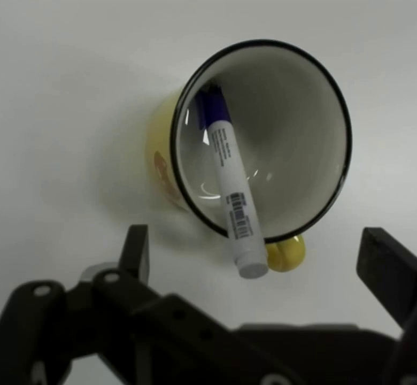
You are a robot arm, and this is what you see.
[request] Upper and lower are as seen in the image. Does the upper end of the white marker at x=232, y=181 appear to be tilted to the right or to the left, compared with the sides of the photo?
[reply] left
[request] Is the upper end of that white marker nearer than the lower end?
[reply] no
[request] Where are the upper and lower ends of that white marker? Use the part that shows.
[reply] x=209, y=85 and x=255, y=278
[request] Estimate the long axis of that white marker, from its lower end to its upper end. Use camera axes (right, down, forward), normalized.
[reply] [-0.14, -0.77, 0.62]
